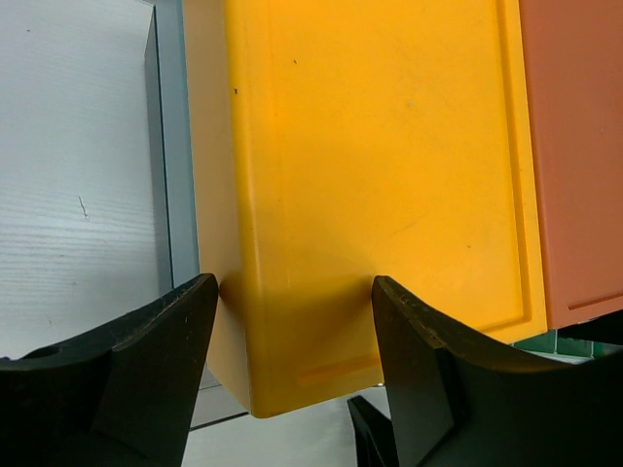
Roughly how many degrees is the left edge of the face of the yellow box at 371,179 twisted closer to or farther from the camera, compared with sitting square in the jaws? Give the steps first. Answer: Normal (right, down, forward): (0.43, -0.04, -0.90)
Line between the fingertips: (1.00, 0.00, 0.01)
Result: closer by 25 degrees
